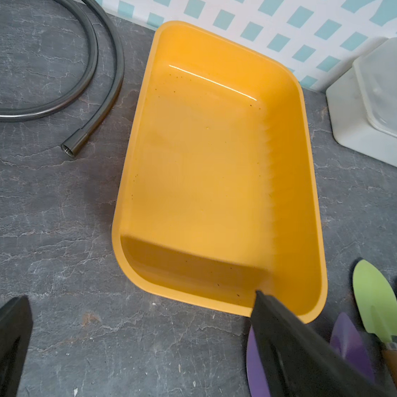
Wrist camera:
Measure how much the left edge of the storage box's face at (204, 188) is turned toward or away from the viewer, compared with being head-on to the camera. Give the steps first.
Normal (right, down, forward): x=0.47, y=-0.29, z=-0.83
Result: Toward by 31°.
